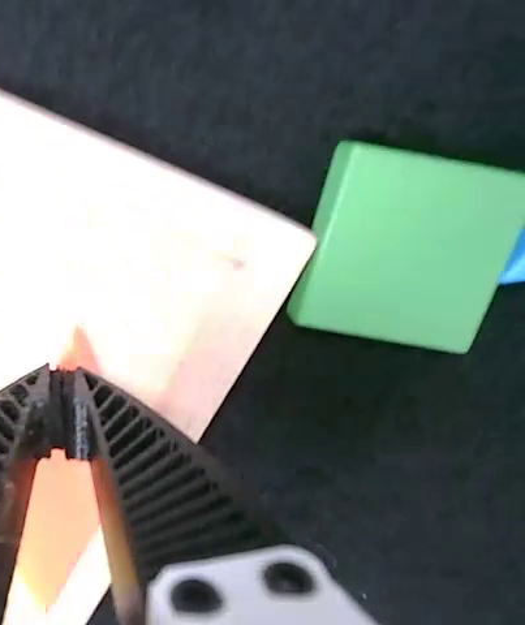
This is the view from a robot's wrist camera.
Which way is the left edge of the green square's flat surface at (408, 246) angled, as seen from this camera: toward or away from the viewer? Toward the viewer
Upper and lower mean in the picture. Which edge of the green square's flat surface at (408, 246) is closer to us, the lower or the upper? The upper edge
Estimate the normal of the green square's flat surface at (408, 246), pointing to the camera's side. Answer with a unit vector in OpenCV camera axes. x=0.22, y=0.38, z=-0.90
